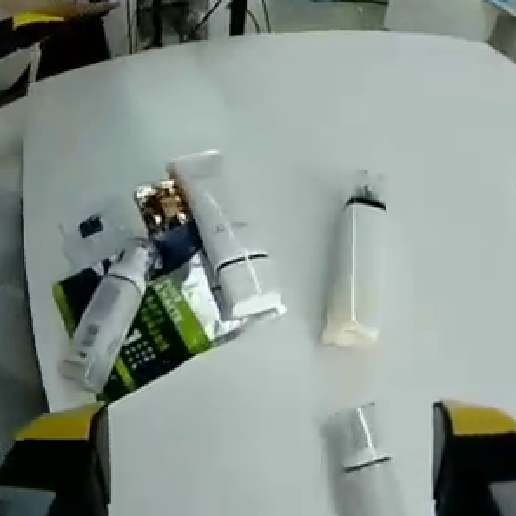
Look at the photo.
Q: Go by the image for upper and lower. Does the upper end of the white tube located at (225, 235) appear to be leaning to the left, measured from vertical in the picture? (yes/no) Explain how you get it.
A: Ends: upper (192, 153); lower (260, 317)
Result: Yes
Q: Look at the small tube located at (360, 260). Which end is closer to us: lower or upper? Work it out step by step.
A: Ends: upper (368, 173); lower (348, 347)
Axis, lower to upper (right, down, forward): (0.25, -0.81, 0.53)
Result: Lower
